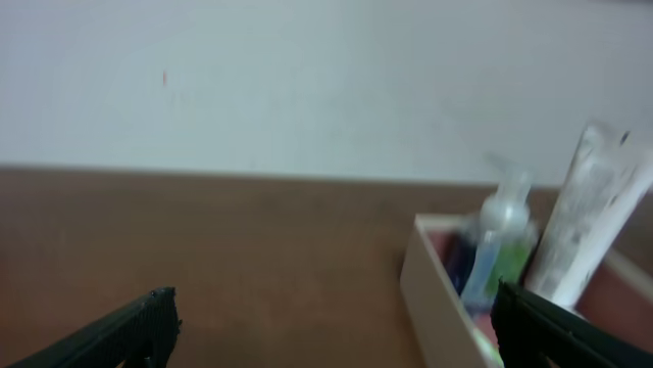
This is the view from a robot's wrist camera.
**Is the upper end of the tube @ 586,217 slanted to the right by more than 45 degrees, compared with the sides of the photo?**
No.

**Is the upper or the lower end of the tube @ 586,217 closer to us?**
The upper end.

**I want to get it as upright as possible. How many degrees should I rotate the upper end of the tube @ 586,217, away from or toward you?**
Turn it 5 degrees toward me.

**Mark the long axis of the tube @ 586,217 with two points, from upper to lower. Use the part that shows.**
626,126 and 549,300

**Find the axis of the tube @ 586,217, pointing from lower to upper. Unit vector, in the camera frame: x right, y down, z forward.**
(0.11, -0.93, -0.35)

